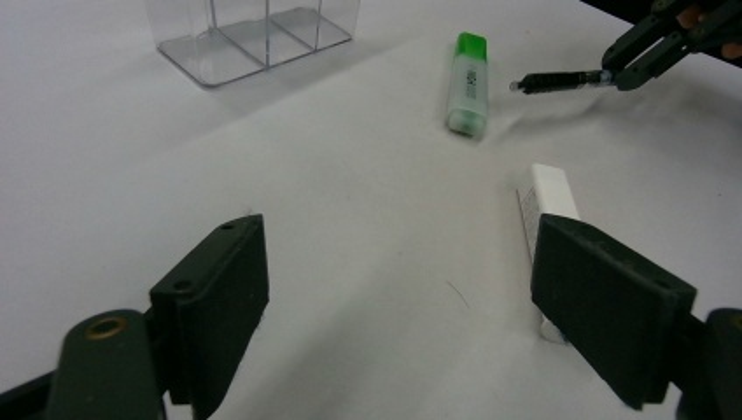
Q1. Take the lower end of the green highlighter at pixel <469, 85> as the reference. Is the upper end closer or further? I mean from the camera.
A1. Further

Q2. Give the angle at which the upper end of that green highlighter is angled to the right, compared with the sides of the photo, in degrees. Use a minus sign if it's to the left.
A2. 3

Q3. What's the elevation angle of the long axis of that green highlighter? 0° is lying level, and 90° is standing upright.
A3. 1 degree

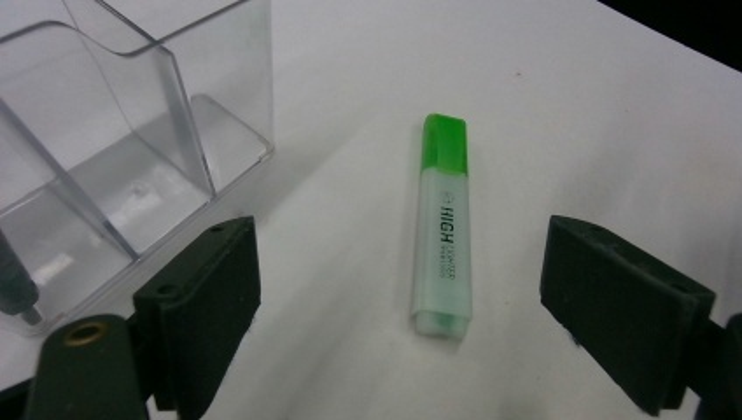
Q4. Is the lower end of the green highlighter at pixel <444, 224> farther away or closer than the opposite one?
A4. Closer

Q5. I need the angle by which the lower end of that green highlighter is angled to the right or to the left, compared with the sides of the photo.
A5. 0 degrees

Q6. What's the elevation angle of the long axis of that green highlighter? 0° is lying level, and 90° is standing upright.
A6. 0 degrees

